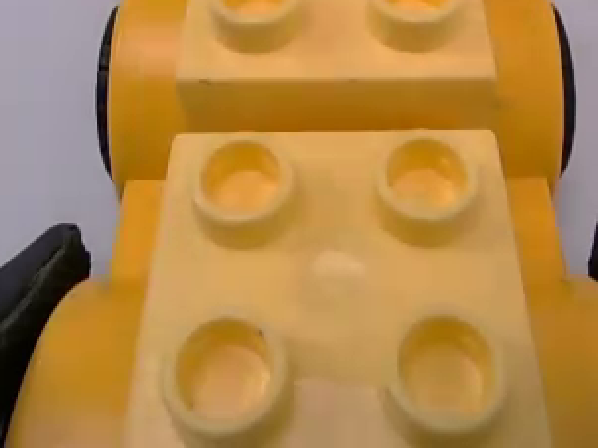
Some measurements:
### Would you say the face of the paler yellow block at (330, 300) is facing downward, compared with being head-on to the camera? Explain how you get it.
Normal (right, down, forward): x=-0.04, y=-0.43, z=-0.90
Result: Nope

